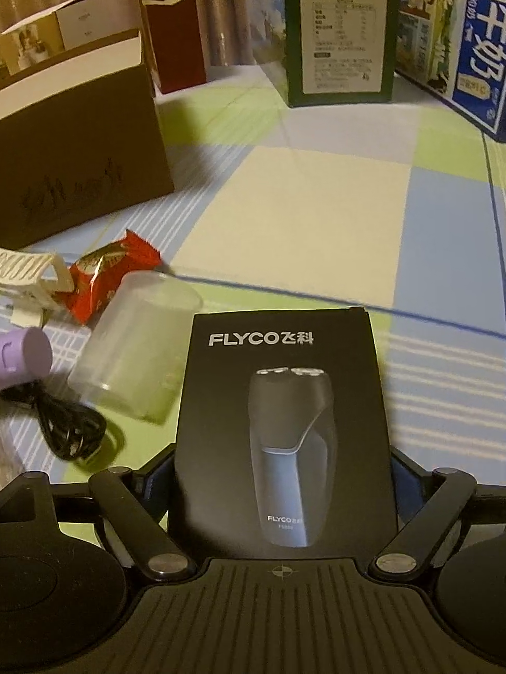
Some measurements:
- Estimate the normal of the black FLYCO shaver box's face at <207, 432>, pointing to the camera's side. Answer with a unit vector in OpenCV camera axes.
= [-0.13, -0.58, -0.80]
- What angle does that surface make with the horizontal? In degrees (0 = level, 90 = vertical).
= 2 deg
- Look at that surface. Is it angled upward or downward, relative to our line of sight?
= up
